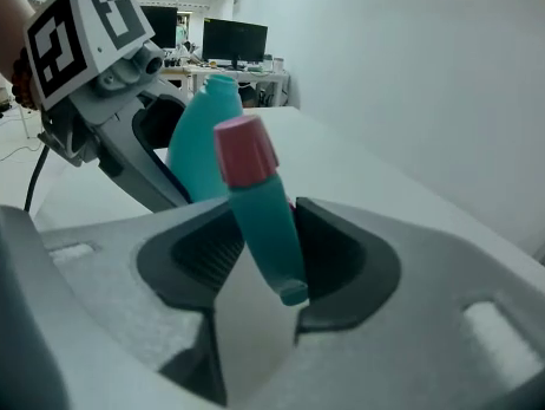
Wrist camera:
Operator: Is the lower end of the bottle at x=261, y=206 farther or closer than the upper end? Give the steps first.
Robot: Ends: lower x=298, y=303; upper x=234, y=118
Axis, upper to lower (right, down, forward): [0.26, 0.82, 0.51]
Result: farther
